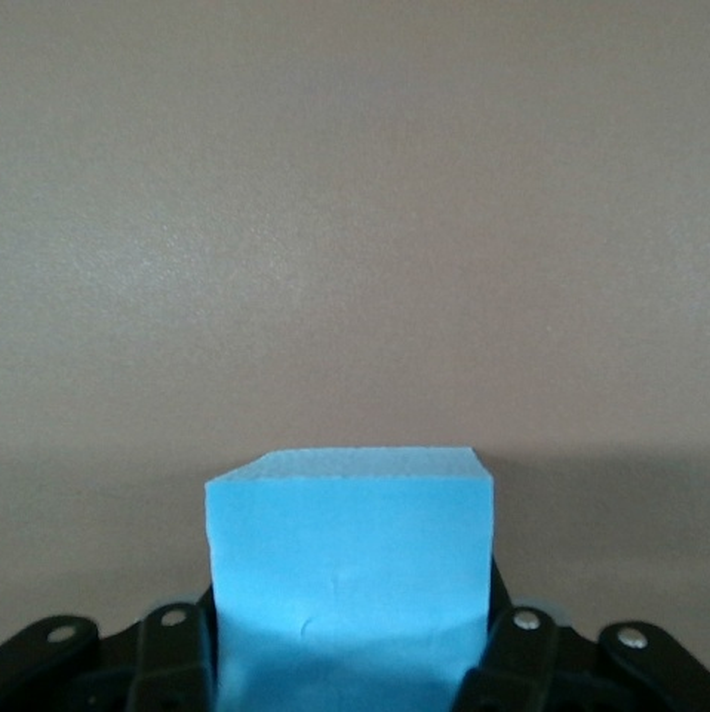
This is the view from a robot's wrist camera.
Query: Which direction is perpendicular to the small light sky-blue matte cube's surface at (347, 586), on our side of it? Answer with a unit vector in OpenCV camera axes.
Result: x=-0.07, y=-0.02, z=-1.00
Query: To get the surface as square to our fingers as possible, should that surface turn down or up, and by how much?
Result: turn it down by 7°
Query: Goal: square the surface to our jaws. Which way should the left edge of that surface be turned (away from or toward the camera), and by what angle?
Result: turn it away from the camera by 1°
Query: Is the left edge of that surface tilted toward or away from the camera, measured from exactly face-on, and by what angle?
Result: away by 4°
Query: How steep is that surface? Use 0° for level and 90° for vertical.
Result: 2°
